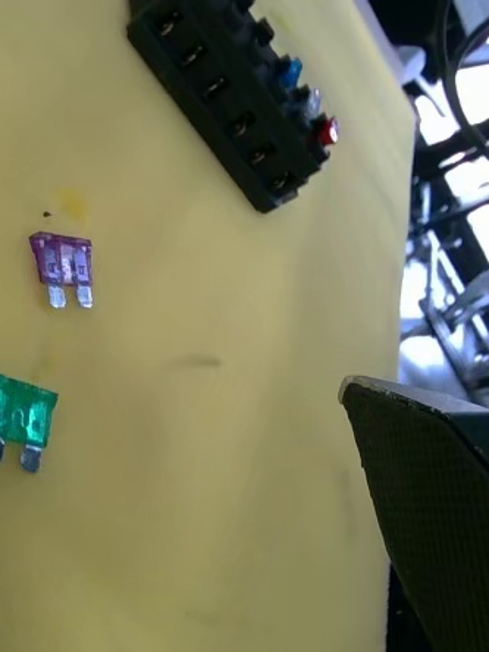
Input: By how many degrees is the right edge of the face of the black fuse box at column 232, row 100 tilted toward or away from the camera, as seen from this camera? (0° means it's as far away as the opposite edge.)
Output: Away by 7°.
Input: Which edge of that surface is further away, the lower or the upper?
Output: Lower.
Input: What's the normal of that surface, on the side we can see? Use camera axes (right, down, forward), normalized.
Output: (0.13, 0.54, -0.83)
